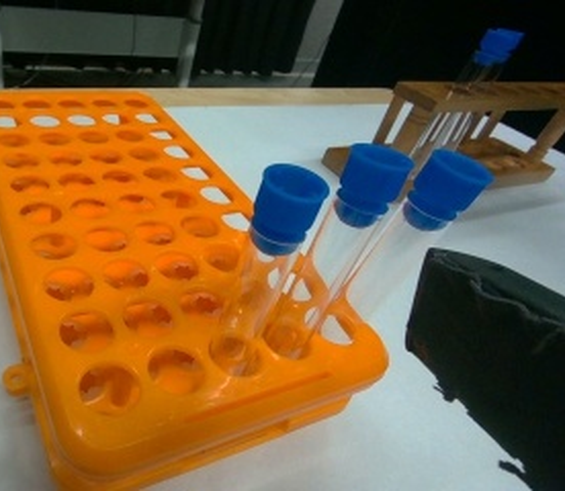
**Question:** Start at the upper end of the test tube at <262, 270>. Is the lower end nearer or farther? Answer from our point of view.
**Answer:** Farther.

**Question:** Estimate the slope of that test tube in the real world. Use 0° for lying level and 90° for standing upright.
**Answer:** 80 deg.

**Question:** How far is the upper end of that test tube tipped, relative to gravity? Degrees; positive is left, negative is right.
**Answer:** 2

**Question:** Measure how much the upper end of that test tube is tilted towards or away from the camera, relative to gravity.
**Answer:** Towards by 10 deg.

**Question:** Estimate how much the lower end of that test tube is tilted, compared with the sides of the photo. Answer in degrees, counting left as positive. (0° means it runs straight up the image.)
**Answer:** 20

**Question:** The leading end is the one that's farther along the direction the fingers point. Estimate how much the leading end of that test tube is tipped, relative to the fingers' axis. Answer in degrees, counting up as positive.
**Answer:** -60

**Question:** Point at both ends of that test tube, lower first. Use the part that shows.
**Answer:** <225, 371> and <300, 167>

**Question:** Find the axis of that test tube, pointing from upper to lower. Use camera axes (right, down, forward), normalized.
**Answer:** (-0.26, 0.68, 0.69)

